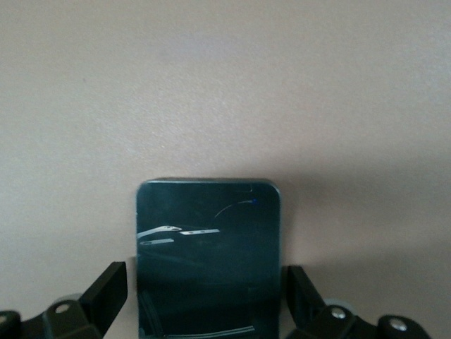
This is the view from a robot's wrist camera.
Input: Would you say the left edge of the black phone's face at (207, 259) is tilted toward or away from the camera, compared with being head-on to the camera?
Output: away
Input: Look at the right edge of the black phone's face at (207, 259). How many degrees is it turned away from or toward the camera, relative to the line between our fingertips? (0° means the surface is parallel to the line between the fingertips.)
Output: 6 degrees toward
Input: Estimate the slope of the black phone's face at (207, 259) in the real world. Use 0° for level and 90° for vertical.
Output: 2 degrees
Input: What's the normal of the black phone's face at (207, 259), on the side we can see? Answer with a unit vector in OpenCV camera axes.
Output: [-0.11, 0.02, -0.99]
